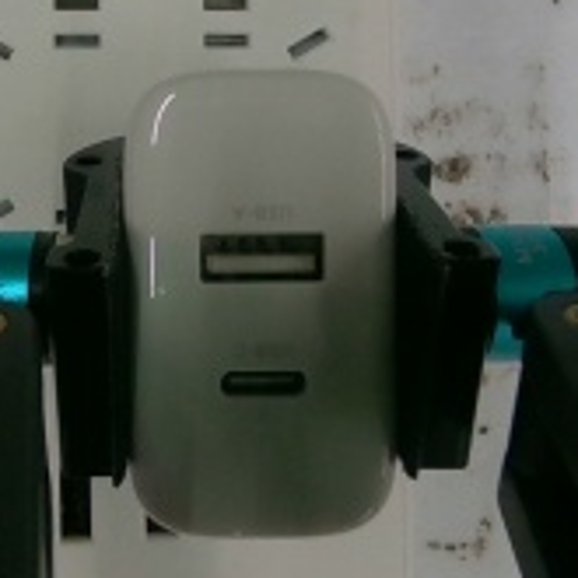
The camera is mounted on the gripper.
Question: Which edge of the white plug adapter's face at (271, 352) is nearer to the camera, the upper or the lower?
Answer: Upper

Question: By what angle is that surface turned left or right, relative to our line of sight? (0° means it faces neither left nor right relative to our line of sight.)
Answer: 8 degrees right

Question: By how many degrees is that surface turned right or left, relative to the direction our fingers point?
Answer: 1 degree left

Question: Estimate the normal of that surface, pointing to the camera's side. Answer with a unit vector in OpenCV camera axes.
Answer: (0.15, 0.18, -0.97)

